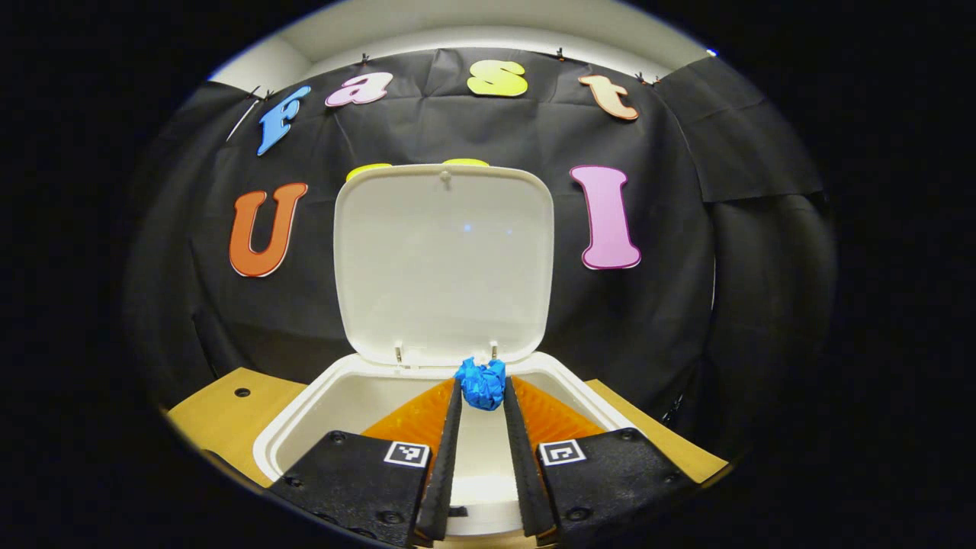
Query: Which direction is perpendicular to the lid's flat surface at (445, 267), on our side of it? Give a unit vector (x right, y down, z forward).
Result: x=0.18, y=0.12, z=-0.98
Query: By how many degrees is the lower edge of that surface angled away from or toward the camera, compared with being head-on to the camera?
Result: Away by 5°
